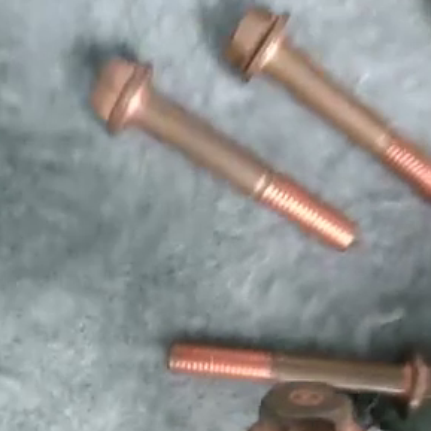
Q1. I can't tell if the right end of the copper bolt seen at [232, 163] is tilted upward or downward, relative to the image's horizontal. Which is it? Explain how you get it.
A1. Ends: right [354, 239]; left [97, 78]
Result: down

